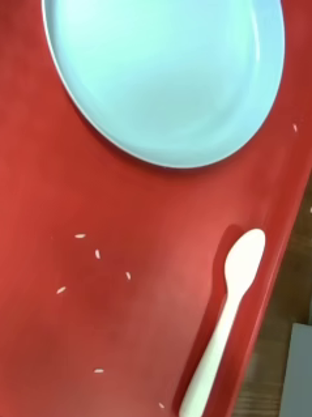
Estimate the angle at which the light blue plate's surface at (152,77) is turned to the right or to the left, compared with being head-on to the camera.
31° to the right
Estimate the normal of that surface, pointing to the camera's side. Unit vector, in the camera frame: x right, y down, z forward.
x=0.51, y=0.02, z=-0.86
